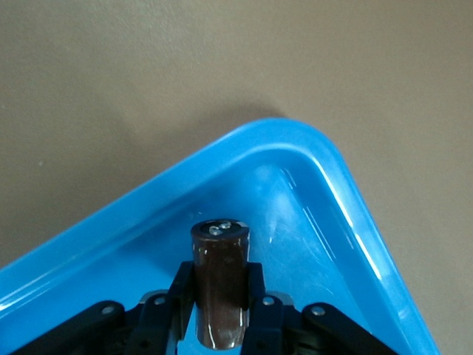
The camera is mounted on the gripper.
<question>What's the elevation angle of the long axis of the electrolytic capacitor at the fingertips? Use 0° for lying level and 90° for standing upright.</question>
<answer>1°</answer>
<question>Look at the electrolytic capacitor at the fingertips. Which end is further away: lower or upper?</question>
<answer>The lower end</answer>
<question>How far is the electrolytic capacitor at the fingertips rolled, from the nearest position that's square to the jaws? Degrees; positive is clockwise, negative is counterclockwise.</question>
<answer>1</answer>
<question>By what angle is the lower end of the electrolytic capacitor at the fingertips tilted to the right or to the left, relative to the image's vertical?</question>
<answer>0°</answer>
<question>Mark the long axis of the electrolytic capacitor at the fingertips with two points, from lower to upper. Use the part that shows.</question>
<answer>223,349 and 222,219</answer>
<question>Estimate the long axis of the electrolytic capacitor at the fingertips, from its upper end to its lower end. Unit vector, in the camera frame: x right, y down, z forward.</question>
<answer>x=0.00, y=0.99, z=0.15</answer>
